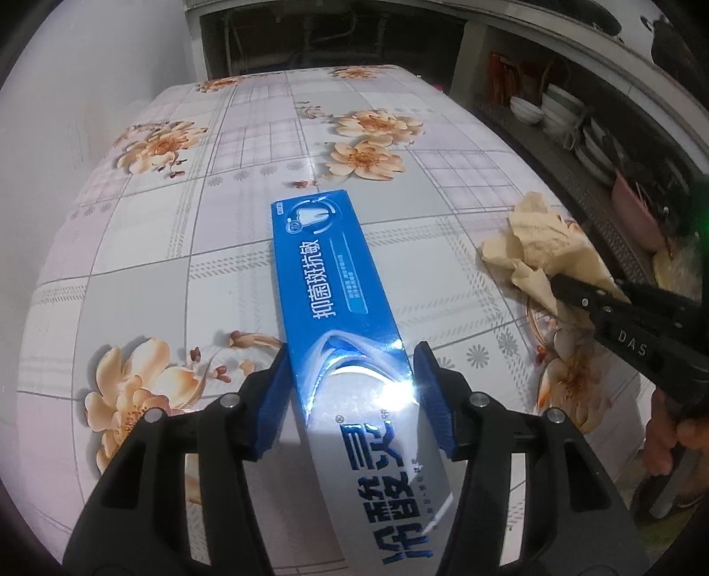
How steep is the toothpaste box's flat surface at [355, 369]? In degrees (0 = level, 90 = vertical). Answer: 1 deg
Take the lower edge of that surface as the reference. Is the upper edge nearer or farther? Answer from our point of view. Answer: Farther
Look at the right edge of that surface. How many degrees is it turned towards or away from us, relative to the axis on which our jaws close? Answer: 2 deg away
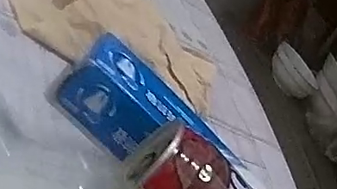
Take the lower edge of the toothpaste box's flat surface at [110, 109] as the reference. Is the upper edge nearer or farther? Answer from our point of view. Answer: Nearer
